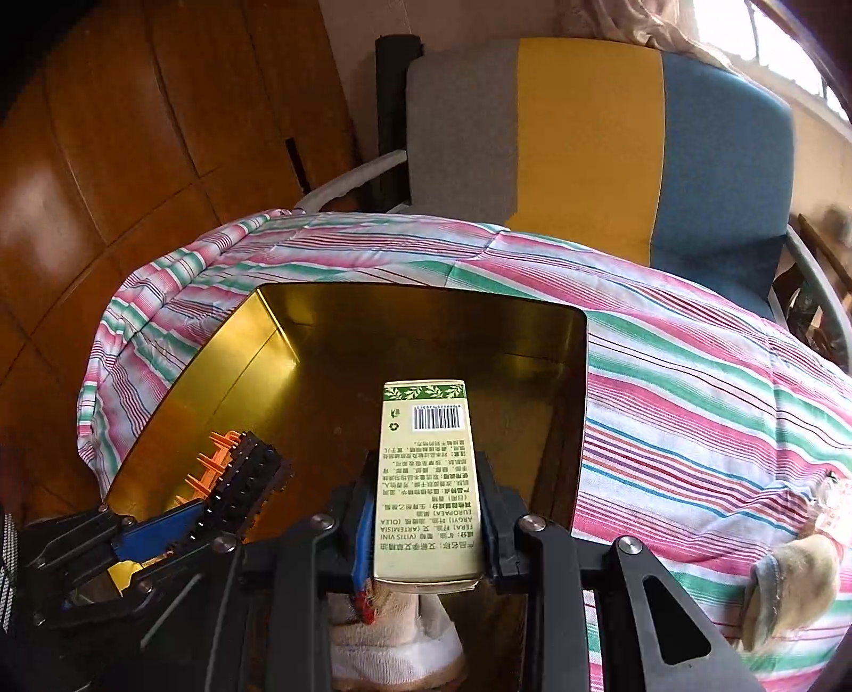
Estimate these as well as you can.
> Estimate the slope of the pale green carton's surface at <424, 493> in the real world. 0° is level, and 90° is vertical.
8°
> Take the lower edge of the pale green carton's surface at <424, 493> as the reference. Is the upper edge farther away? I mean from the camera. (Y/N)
Y
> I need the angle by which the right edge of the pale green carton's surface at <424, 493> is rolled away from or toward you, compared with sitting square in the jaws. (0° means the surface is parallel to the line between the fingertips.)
3° toward me
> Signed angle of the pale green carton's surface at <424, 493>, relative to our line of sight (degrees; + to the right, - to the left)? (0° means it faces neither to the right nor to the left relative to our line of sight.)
-3
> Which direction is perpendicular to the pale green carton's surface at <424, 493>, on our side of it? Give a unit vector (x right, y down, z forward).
[-0.05, -0.75, -0.66]
